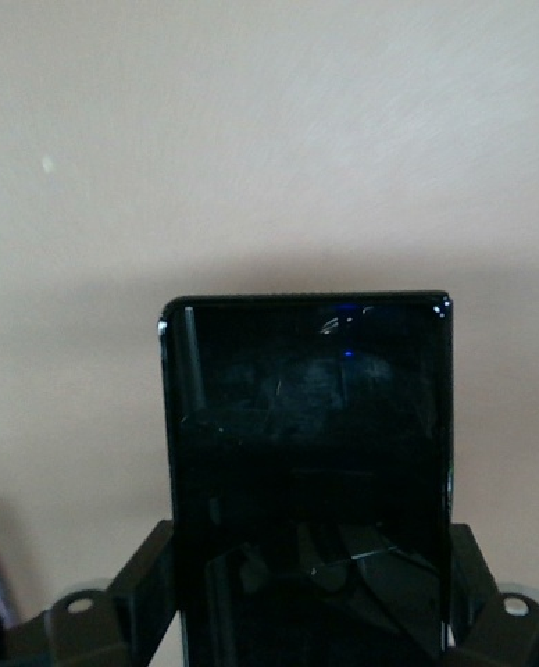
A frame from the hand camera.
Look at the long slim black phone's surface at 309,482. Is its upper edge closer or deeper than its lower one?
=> Closer.
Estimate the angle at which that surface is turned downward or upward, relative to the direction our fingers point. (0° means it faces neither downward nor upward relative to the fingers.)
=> 2 degrees down.
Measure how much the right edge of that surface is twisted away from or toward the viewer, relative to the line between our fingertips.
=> 2 degrees toward.
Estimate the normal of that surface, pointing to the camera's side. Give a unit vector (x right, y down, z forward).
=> (-0.17, 0.11, -0.98)
